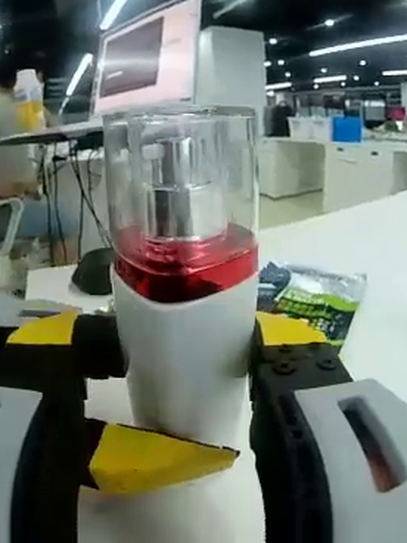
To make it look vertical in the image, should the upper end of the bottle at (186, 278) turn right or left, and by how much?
turn it right by 3 degrees
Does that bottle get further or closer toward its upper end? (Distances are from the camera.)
closer
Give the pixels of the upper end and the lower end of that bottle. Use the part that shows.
(174, 107) and (194, 446)
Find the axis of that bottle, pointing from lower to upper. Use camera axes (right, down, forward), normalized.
(-0.05, -0.95, -0.32)
